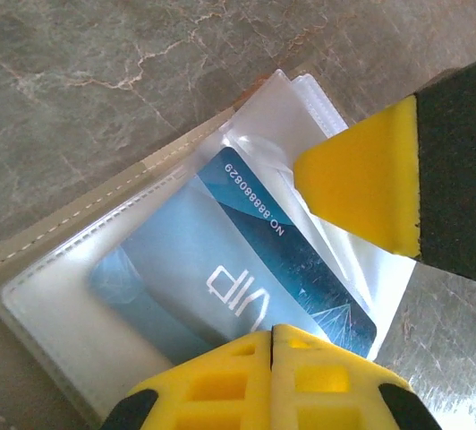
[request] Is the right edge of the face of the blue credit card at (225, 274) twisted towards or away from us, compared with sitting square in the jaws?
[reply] away
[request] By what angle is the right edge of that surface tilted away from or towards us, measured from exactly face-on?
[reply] away by 26 degrees
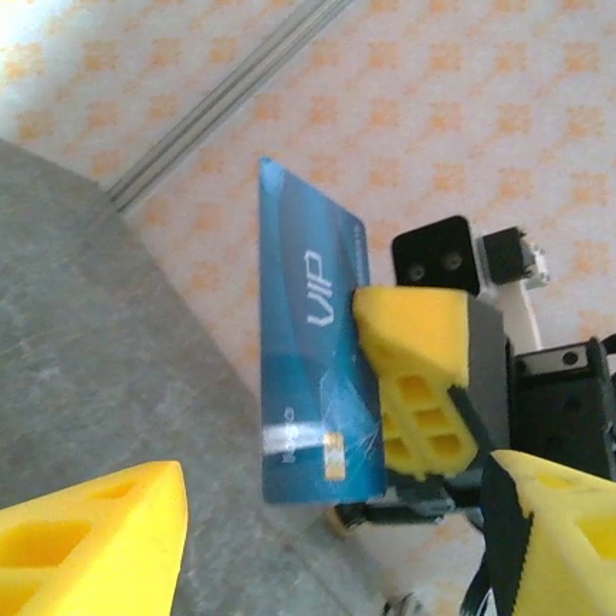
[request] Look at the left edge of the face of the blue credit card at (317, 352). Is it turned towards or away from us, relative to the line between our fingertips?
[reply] towards
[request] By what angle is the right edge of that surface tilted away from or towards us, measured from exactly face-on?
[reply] away by 53 degrees
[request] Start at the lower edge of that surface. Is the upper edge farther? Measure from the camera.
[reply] yes
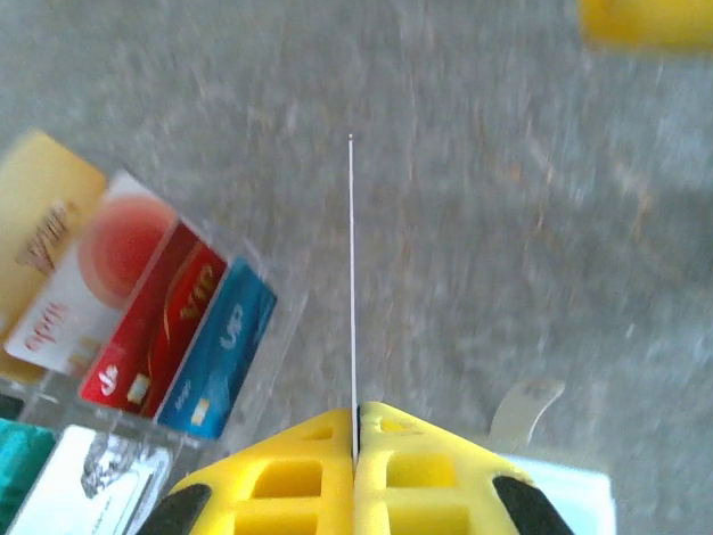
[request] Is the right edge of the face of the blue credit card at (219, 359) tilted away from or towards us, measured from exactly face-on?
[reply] away
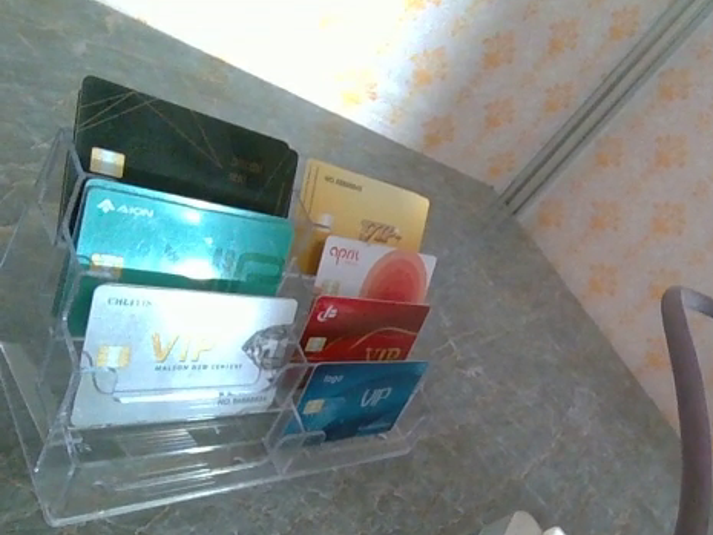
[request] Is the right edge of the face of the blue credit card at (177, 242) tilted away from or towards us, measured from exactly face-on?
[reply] away
